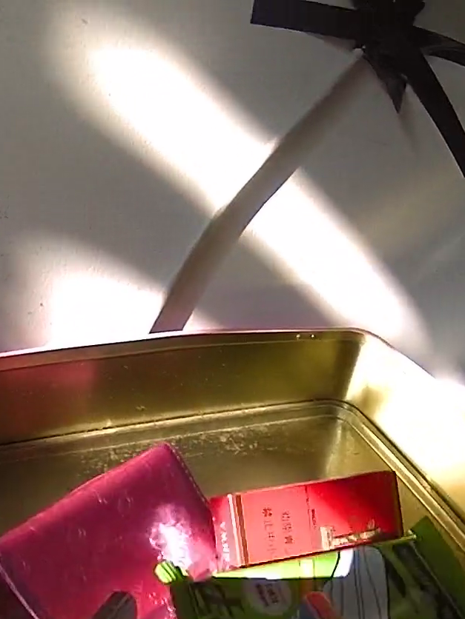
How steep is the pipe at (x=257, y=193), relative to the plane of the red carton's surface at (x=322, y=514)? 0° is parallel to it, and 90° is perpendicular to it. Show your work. Ends: upper (x=369, y=62); lower (x=151, y=332)
Axis, lower to upper (right, down, forward): x=0.60, y=-0.79, z=-0.11
Other normal: x=0.29, y=-0.73, z=-0.62
Result: 55°.
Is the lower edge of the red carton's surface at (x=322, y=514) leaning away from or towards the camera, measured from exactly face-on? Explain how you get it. Normal (right, down, forward): x=0.29, y=-0.73, z=-0.62
Result: Towards.
